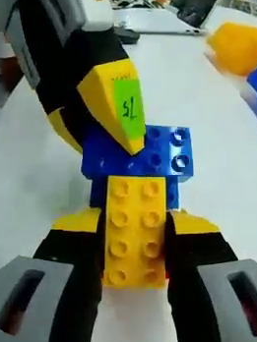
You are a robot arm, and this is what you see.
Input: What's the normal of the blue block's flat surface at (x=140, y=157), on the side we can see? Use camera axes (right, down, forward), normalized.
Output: x=0.05, y=-0.11, z=-0.99
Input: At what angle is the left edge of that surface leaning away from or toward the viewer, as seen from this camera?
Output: toward by 6 degrees
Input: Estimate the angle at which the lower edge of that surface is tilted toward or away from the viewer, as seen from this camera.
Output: toward by 10 degrees
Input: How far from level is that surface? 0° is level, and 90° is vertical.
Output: 29 degrees
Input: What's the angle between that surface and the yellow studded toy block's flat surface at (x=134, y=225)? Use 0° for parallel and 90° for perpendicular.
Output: 10 degrees
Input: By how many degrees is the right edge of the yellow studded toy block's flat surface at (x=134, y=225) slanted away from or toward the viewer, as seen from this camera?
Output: away by 2 degrees
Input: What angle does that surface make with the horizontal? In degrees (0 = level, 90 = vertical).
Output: 19 degrees
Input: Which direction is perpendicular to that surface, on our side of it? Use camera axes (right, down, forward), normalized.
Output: x=0.01, y=-0.29, z=-0.96
